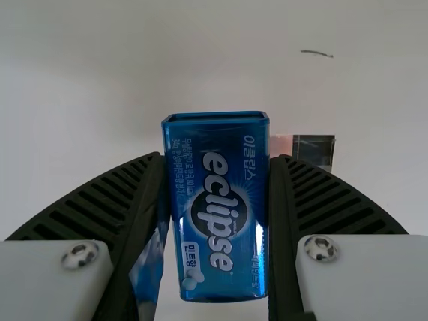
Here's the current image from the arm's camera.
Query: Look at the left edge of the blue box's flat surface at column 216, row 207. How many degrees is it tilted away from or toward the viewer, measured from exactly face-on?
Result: away by 4 degrees
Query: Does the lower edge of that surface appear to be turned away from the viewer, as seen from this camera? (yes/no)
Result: yes
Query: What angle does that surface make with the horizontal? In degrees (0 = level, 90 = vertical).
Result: 11 degrees
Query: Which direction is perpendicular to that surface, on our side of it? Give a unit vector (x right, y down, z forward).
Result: x=-0.08, y=0.26, z=-0.96
